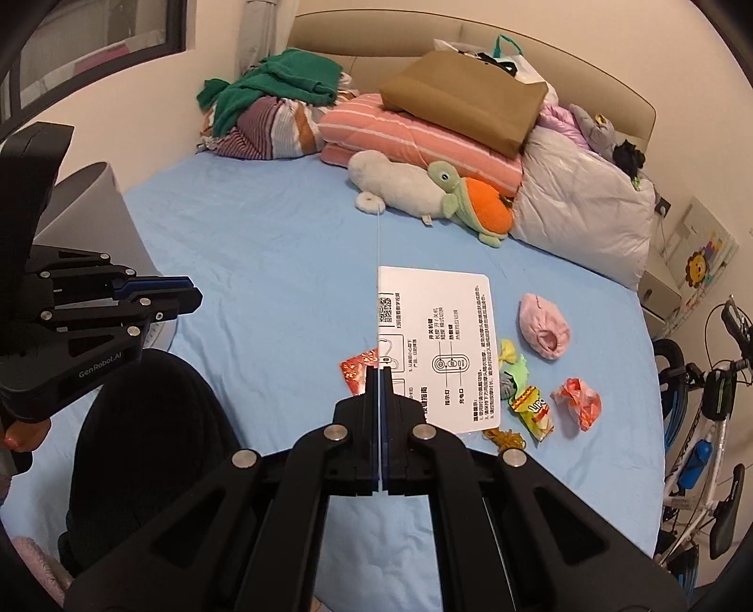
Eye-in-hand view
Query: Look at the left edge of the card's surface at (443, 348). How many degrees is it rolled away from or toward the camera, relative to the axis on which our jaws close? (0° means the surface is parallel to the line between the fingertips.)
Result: Toward the camera by 11°
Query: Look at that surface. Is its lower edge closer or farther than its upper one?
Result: Closer
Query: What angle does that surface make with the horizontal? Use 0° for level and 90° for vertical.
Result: 19°
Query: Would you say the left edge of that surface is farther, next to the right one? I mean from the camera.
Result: No
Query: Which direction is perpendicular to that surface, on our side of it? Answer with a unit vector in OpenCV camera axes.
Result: (0.20, -0.36, -0.91)
